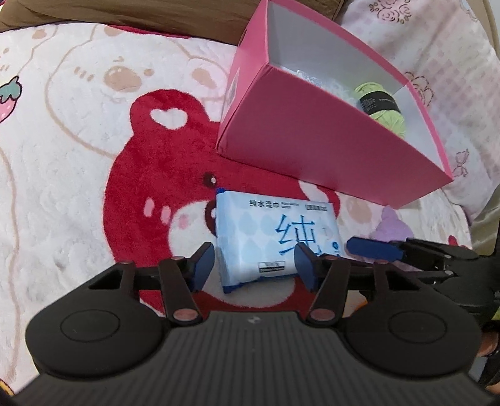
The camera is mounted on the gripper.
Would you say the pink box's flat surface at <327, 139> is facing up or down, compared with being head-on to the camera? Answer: Down.
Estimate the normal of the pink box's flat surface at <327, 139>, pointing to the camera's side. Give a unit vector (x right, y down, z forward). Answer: (-0.06, 0.92, -0.38)
